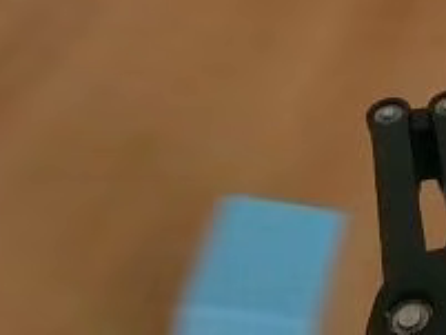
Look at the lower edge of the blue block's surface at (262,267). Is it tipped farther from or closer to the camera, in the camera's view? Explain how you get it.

Normal (right, down, forward): x=0.03, y=-0.58, z=-0.81
Result: closer

